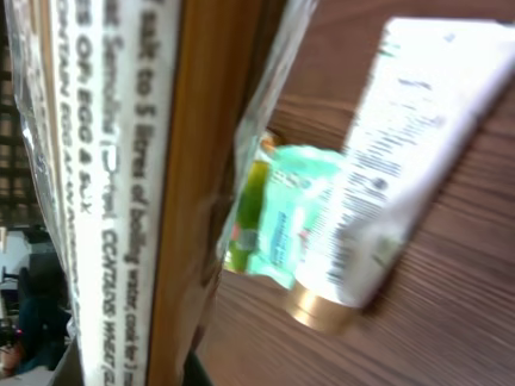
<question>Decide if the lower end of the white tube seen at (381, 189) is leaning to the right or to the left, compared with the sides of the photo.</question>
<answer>Left</answer>
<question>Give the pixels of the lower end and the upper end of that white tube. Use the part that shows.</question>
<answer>(311, 326) and (468, 19)</answer>
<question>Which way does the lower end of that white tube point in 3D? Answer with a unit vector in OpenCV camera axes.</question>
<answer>(-0.36, 0.92, 0.13)</answer>
